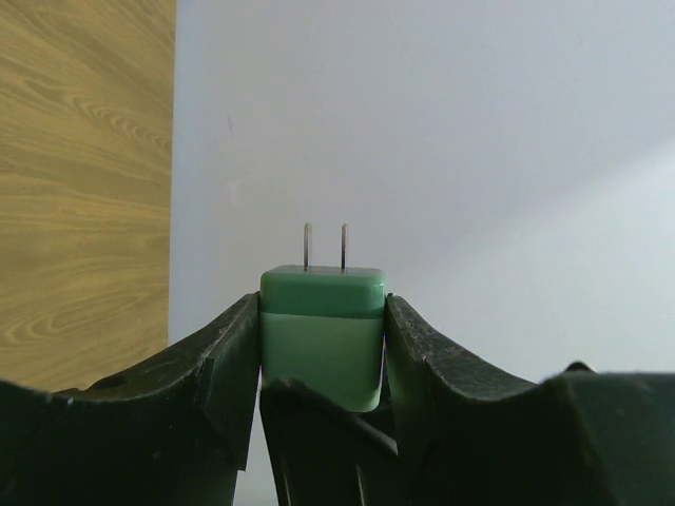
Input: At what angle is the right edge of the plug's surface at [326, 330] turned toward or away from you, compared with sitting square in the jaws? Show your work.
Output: Normal (right, down, forward): [-0.07, 0.12, -0.99]
Line between the fingertips: [1.00, -0.01, -0.01]
Result: 4° toward me
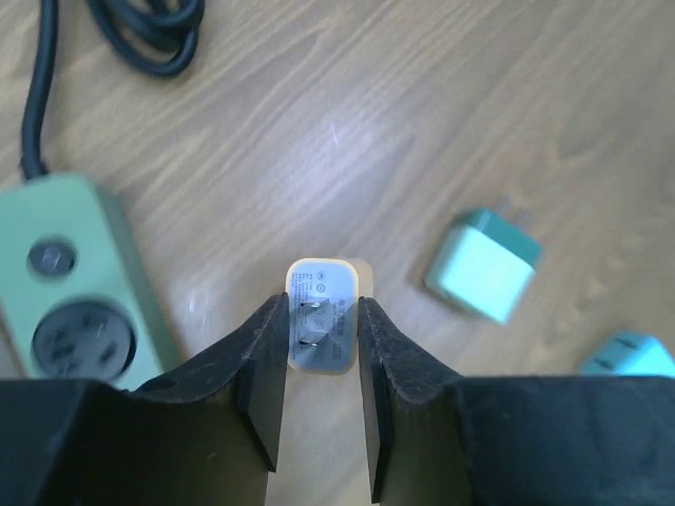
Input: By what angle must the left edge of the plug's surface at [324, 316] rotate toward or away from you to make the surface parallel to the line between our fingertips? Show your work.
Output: Normal (right, down, forward): [-0.16, -0.09, -0.98]
Line between the fingertips: [1.00, -0.01, -0.01]
Result: turn it 8° toward me
